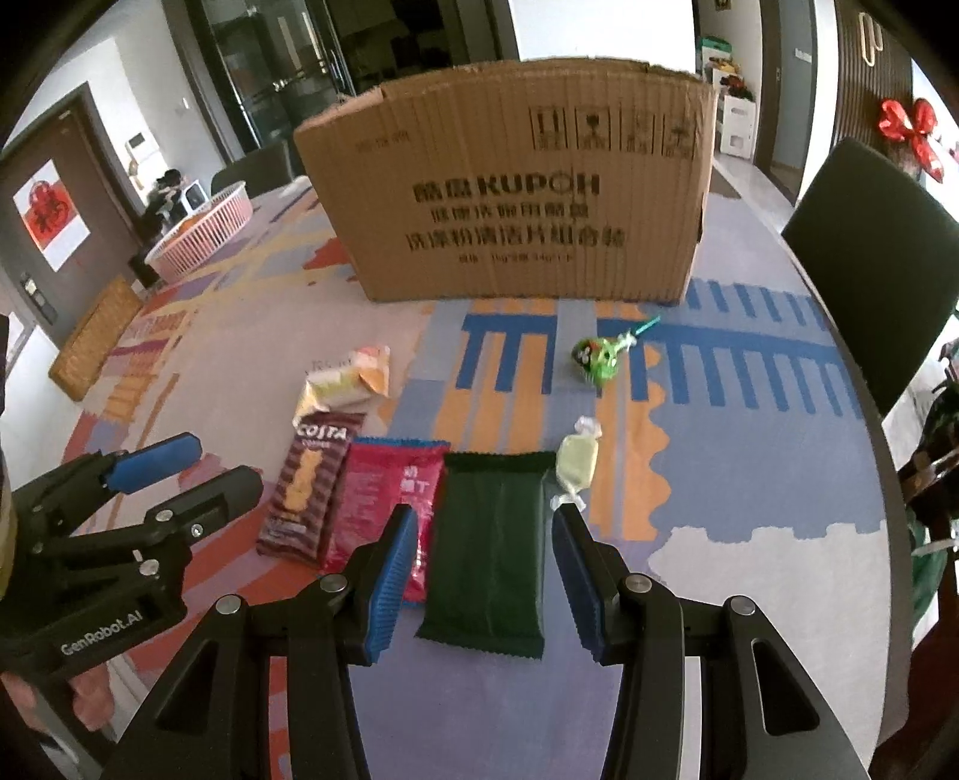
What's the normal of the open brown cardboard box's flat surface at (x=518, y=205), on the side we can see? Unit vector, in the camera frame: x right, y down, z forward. [-0.18, 0.83, -0.52]
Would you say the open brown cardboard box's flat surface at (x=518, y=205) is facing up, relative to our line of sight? no
